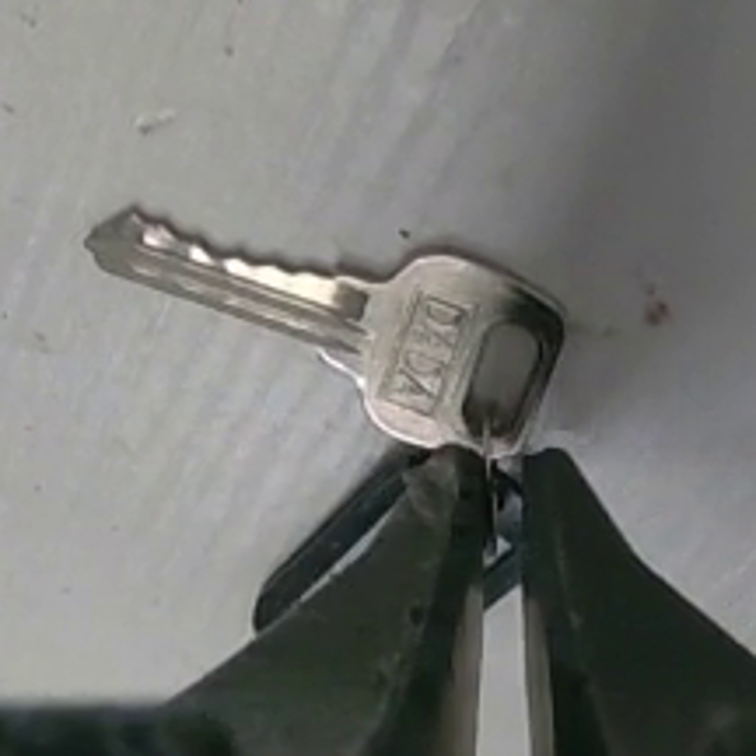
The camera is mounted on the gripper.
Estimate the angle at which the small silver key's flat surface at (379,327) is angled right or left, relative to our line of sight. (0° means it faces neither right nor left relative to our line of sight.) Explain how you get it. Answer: Normal (right, down, forward): [-0.25, 0.56, -0.79]
Result: 17 deg left
